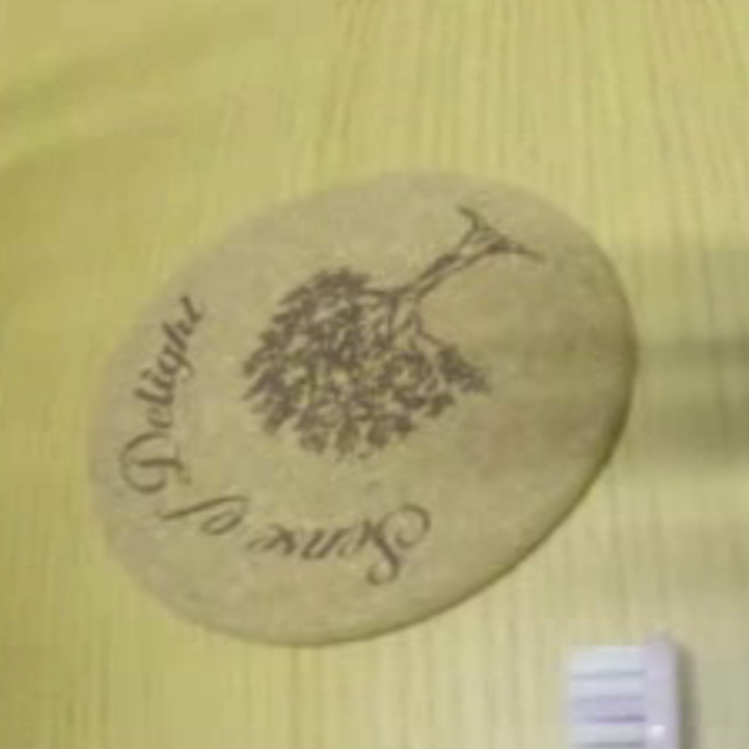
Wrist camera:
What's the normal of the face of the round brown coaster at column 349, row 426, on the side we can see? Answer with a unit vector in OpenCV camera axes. (-0.33, -0.52, -0.79)
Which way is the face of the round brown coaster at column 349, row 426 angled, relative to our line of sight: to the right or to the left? left
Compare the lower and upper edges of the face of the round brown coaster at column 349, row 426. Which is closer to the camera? lower
